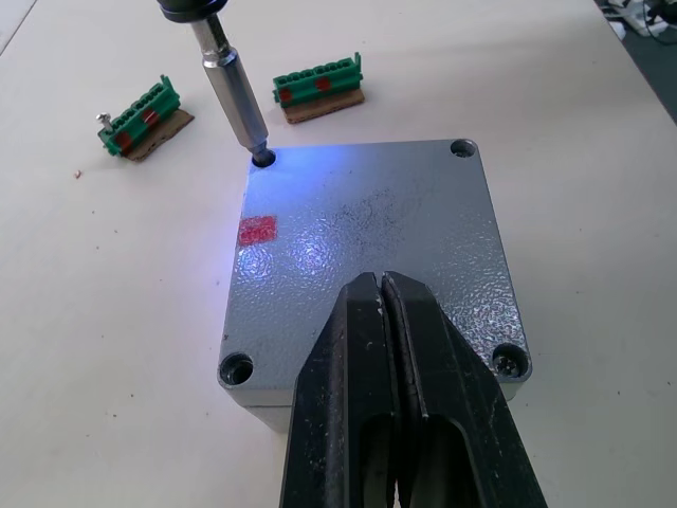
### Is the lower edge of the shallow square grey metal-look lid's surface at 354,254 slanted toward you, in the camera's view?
Yes

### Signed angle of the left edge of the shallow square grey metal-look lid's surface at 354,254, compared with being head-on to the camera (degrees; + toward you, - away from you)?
-2

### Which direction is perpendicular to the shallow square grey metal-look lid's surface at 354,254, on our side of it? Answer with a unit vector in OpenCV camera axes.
x=-0.05, y=-0.57, z=-0.82

